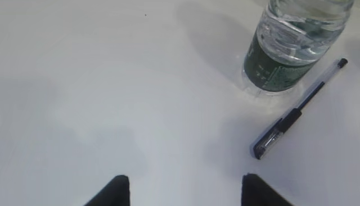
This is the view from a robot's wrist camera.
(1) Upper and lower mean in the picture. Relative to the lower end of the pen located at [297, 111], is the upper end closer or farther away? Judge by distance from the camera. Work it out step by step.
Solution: Ends: upper [344, 58]; lower [255, 157]
Axis, lower to upper (right, down, forward): (0.70, -0.67, 0.27)
Result: Farther away
